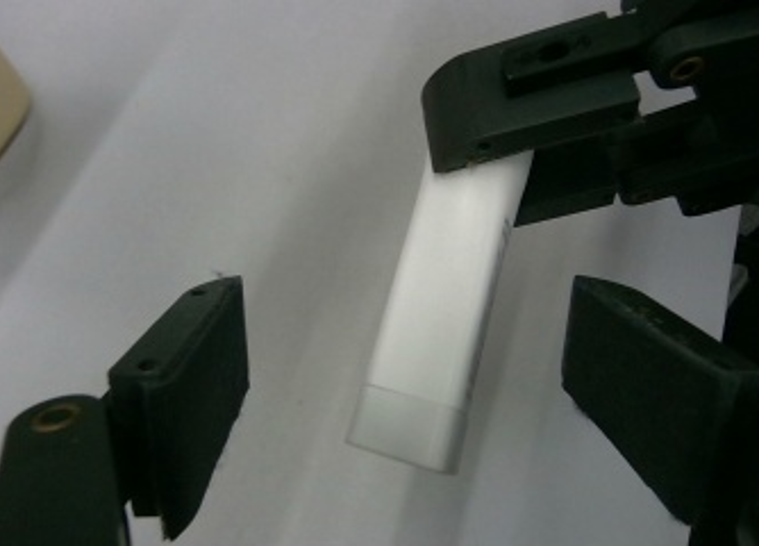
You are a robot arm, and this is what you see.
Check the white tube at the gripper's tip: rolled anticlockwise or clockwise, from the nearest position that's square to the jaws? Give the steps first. Ends: upper (484, 142); lower (397, 458)
Axis, lower to upper (right, down, forward): x=0.29, y=-0.92, z=0.26
Fingers: x=-0.03, y=-0.30, z=0.95
Result: Clockwise.
